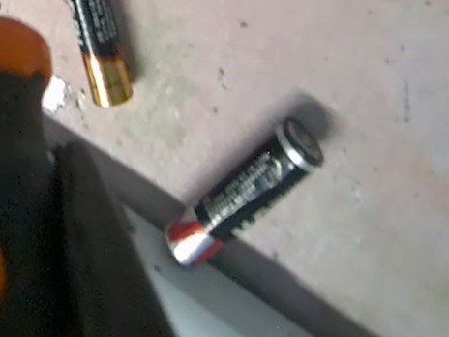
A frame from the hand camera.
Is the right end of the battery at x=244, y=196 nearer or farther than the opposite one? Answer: Nearer
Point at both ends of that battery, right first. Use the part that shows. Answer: x=314, y=136 and x=173, y=255
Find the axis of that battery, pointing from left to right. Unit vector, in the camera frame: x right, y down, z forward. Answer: (0.69, -0.55, -0.47)
